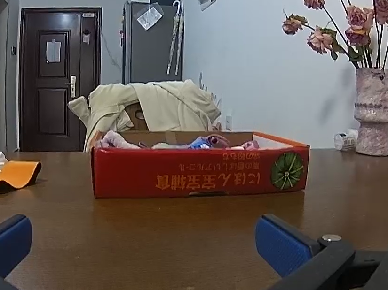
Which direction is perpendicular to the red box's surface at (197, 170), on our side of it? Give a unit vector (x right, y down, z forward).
(0.26, 0.19, -0.95)
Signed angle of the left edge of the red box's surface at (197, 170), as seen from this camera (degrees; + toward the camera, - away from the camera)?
16
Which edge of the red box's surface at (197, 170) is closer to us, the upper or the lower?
upper
